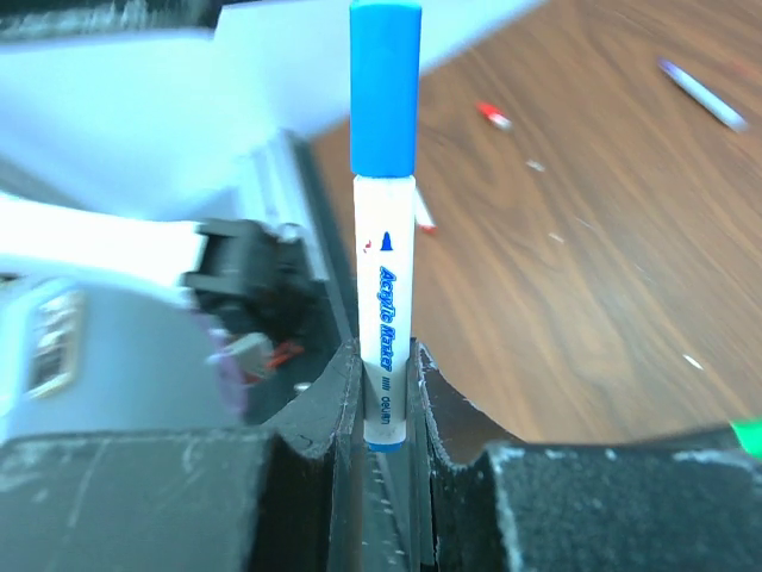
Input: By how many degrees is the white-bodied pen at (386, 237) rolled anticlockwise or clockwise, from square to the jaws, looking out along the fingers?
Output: 0°
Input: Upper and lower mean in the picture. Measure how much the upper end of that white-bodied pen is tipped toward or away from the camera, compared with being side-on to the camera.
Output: toward the camera by 35°
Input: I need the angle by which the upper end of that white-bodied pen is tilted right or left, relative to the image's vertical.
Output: 0°
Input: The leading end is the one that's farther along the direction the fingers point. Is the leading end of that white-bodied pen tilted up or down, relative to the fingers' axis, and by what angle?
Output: up by 75°
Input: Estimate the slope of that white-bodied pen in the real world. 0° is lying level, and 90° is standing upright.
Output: 54°
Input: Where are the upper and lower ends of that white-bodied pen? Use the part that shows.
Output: (385, 0) and (387, 451)
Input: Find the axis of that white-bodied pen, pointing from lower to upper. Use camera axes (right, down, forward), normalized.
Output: x=-0.01, y=-0.83, z=-0.56
